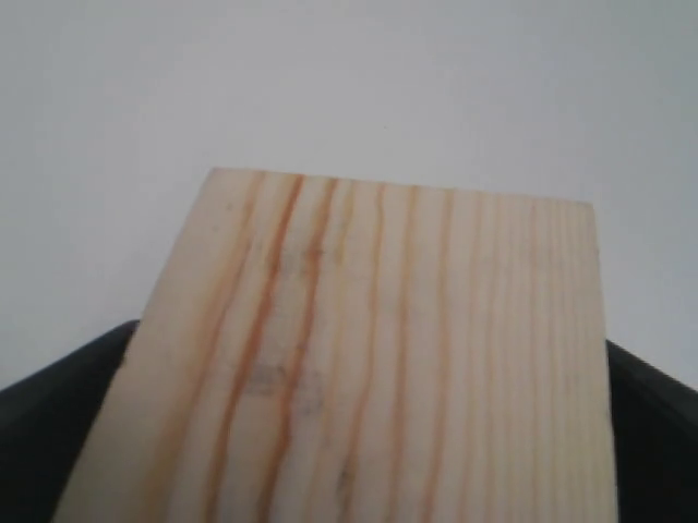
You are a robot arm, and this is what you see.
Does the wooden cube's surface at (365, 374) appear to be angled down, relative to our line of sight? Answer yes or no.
no

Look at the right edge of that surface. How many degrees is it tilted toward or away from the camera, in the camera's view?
toward by 1 deg

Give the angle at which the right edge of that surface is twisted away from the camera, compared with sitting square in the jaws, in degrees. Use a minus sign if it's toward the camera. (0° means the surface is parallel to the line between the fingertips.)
-4

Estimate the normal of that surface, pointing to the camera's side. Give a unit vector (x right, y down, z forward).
x=-0.05, y=-0.53, z=-0.85

